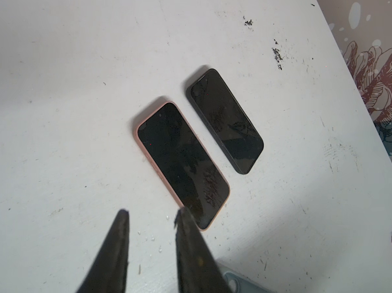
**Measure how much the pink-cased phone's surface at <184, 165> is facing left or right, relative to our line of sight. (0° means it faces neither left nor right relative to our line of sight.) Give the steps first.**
Normal (right, down, forward): (0.58, -0.10, -0.81)
Result: 33° right

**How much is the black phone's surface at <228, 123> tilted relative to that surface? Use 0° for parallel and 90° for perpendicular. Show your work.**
Normal (right, down, forward): (0.57, -0.08, -0.82)
Other normal: (0.58, -0.10, -0.81)
Result: 2°

